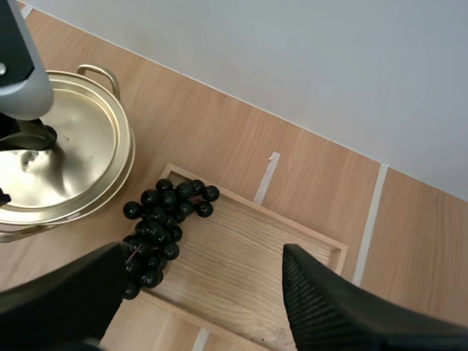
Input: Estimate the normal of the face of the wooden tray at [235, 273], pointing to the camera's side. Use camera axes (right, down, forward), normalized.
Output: [0.12, -0.31, -0.94]
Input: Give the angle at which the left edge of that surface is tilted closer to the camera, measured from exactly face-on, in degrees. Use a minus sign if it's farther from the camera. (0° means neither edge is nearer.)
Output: 7
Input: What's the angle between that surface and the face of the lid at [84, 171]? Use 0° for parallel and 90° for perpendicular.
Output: 4°
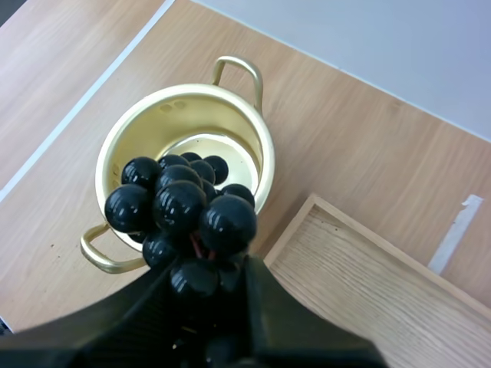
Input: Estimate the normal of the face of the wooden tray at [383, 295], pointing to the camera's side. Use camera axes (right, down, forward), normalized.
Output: [-0.17, -0.28, -0.94]
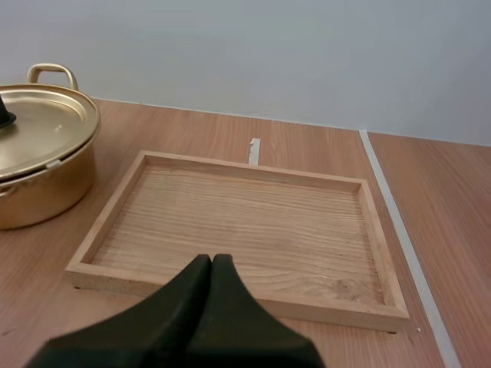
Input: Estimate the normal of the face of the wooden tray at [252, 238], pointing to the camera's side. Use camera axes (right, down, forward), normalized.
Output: [0.08, -0.74, -0.67]
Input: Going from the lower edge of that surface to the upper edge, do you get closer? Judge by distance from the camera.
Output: no
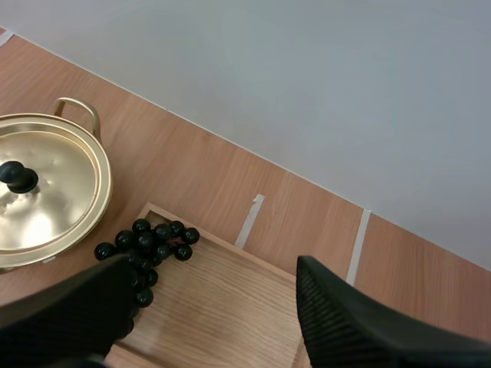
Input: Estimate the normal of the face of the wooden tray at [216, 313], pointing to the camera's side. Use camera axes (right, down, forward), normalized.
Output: [0.21, -0.39, -0.90]
